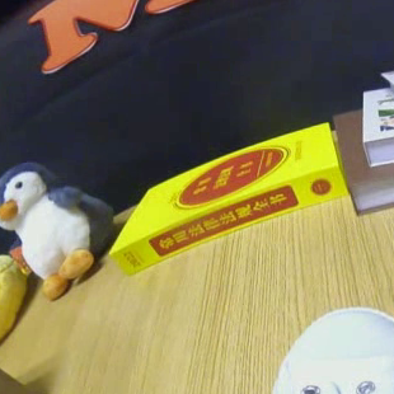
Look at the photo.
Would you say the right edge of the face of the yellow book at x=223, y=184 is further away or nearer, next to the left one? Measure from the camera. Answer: nearer
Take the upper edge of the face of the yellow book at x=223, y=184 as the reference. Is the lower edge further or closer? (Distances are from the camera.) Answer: closer
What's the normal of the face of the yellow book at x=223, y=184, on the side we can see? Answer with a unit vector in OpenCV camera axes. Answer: x=-0.47, y=-0.82, z=-0.34
